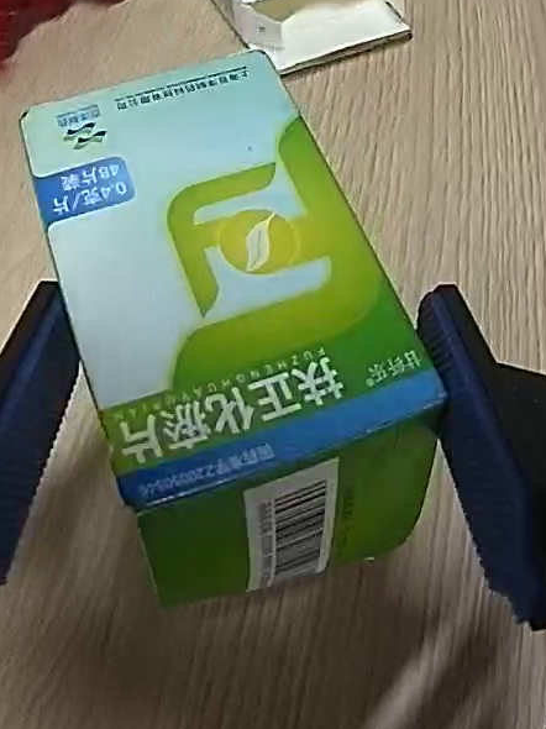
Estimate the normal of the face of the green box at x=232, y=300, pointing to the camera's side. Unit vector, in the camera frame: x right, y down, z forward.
x=0.04, y=-0.36, z=-0.93

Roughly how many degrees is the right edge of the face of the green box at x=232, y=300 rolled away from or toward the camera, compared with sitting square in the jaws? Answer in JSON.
{"direction": "away", "degrees": 1}

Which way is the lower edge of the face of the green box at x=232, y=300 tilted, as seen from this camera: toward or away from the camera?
toward

